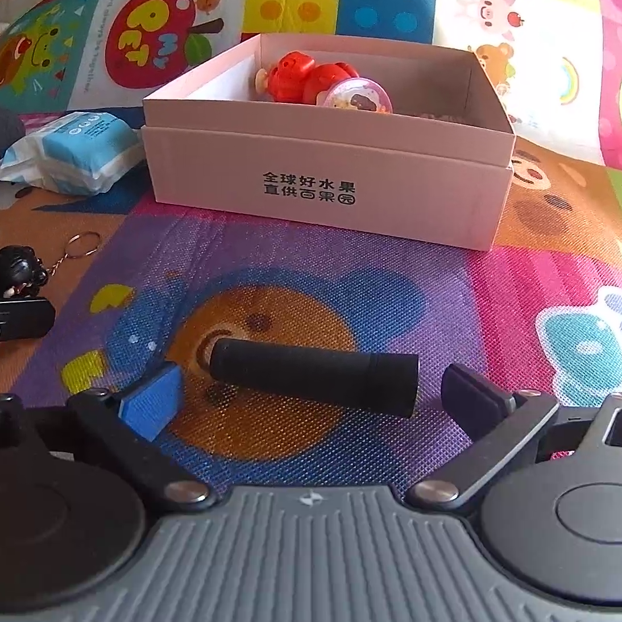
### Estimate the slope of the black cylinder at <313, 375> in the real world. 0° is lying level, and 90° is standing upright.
15 degrees

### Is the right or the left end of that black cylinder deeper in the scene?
the left end

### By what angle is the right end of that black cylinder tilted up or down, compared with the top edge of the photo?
down by 9 degrees

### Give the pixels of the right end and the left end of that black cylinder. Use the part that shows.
<417, 389> and <210, 357>

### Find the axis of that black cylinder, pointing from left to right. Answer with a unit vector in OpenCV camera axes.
(0.90, 0.08, -0.43)

